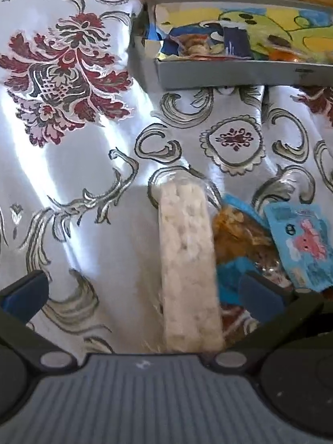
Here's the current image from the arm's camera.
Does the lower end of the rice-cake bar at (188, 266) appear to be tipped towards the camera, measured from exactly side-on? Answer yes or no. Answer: Yes
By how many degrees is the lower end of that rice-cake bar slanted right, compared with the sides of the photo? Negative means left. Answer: 6
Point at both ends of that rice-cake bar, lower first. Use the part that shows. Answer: (195, 354) and (178, 178)
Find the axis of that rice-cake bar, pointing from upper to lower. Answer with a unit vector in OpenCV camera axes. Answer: x=0.06, y=0.83, z=-0.56
